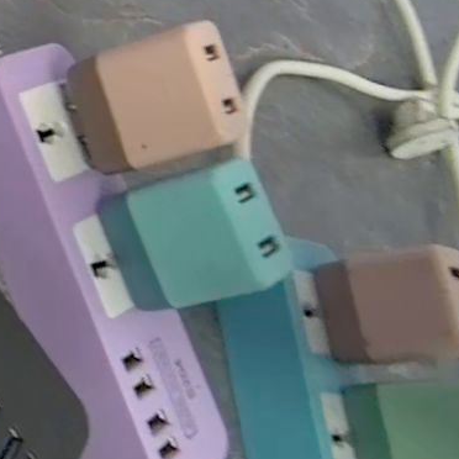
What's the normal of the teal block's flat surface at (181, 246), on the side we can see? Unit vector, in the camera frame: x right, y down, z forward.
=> (-0.40, 0.28, -0.87)
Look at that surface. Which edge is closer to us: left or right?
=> right
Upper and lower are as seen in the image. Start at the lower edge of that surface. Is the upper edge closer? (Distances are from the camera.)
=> yes
